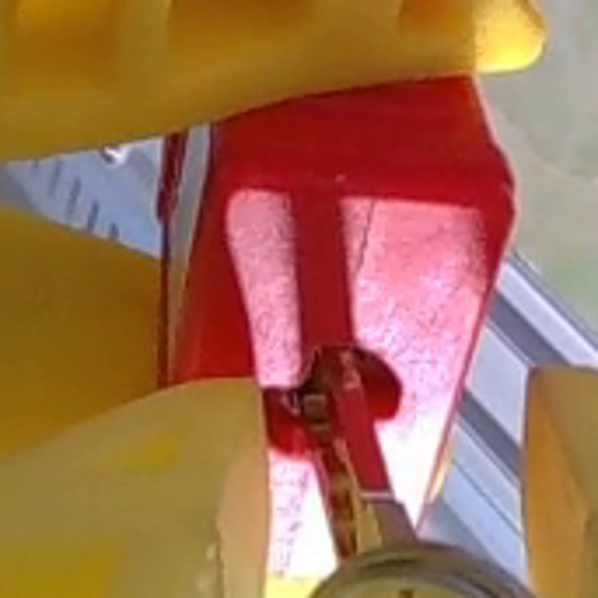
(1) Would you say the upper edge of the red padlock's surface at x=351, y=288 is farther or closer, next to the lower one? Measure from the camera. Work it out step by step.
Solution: Normal (right, down, forward): x=-0.01, y=0.65, z=-0.76
Result: Closer.
